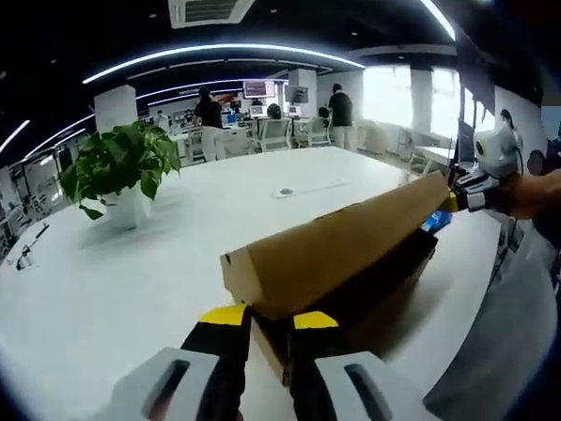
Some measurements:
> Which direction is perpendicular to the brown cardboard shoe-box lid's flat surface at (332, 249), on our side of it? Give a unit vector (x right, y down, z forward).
[0.29, -0.41, -0.86]
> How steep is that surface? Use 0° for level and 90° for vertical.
39 degrees
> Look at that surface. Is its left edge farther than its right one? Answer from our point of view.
No
